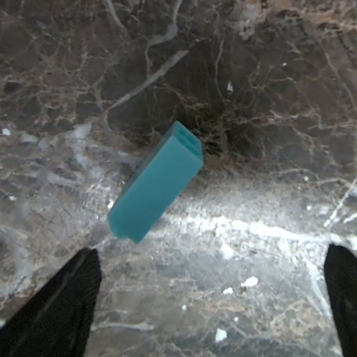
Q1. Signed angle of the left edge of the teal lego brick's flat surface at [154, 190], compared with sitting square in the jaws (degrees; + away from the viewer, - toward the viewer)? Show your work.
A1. Normal (right, down, forward): x=-0.05, y=0.36, z=-0.93
Line between the fingertips: x=0.99, y=0.01, z=-0.10
Result: -3

